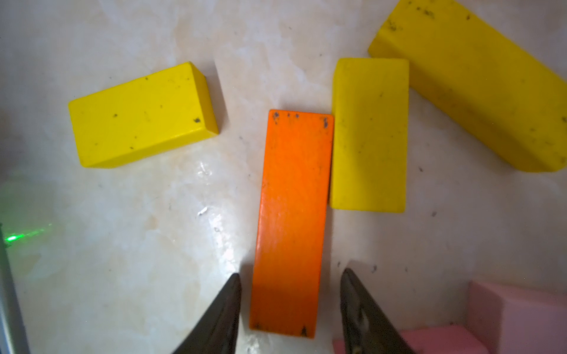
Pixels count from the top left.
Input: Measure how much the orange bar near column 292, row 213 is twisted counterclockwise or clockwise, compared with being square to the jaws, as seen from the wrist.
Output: 4° CW
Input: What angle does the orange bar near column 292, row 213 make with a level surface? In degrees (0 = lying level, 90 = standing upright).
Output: 1°
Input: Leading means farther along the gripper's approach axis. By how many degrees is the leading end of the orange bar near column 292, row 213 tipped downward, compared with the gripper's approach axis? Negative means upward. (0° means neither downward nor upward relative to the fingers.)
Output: -62
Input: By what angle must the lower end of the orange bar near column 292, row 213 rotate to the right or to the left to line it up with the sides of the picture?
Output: turn it 3° right
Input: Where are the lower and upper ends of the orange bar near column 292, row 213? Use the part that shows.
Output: column 284, row 334 and column 298, row 111
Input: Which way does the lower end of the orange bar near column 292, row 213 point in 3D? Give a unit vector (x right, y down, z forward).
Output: x=-0.07, y=1.00, z=-0.01
